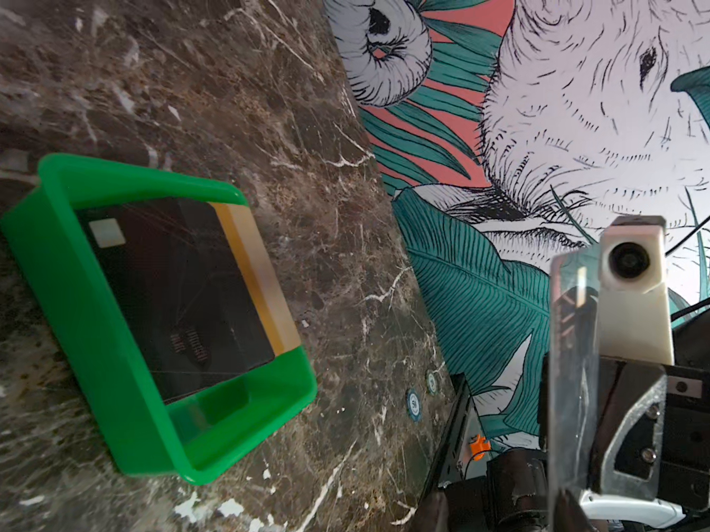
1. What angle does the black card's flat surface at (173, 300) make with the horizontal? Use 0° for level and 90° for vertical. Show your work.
Normal (right, down, forward): (0.23, -0.11, -0.97)
Up: (0.84, -0.31, -0.44)
Result: 49°.
